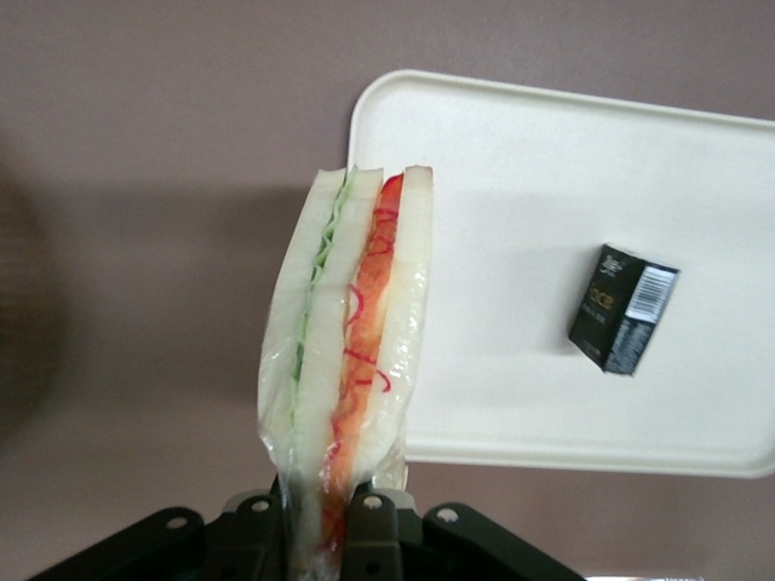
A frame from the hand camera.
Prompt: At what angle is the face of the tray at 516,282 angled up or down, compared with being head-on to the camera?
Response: Down by 17°

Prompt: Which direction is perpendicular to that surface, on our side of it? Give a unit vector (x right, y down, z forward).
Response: [0.06, 0.30, -0.95]

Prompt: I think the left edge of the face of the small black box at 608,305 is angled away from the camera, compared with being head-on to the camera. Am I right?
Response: Yep

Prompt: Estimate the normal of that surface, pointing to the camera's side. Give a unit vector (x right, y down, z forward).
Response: [-0.97, -0.19, -0.14]

